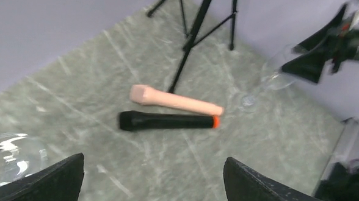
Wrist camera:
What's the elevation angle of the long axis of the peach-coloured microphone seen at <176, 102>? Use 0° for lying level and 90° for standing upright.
4 deg
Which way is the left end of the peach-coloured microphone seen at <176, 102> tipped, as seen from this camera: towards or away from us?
towards
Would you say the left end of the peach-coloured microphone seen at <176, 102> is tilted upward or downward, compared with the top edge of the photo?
up
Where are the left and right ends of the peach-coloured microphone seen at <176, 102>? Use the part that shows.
<130, 92> and <223, 111>
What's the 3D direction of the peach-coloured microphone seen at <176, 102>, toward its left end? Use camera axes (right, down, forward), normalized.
x=-0.94, y=-0.20, z=-0.29
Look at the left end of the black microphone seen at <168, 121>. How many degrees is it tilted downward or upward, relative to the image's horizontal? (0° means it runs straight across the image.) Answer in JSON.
{"direction": "up", "degrees": 1}
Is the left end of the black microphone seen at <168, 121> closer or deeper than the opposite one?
closer
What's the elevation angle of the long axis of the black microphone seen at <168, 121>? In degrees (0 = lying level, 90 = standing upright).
4 deg
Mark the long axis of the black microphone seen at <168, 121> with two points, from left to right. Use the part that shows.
<118, 120> and <218, 122>
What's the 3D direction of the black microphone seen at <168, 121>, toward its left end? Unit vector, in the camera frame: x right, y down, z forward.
x=-0.93, y=-0.05, z=-0.37
